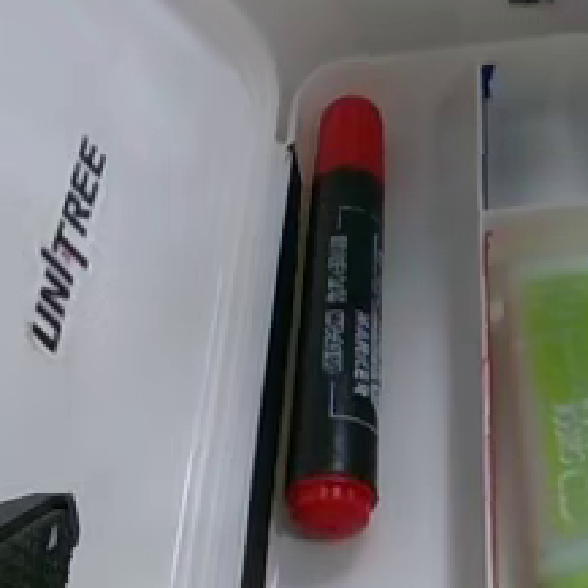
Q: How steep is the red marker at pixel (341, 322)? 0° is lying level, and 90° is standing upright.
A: 2°
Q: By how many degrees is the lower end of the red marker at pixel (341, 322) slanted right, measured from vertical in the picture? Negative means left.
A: -3
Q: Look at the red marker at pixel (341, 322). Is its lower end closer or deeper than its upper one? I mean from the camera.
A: closer
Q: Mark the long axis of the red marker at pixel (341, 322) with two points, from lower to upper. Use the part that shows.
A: (331, 538) and (351, 96)
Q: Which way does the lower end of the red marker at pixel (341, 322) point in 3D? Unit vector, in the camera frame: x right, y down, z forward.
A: [-0.06, 0.74, -0.67]
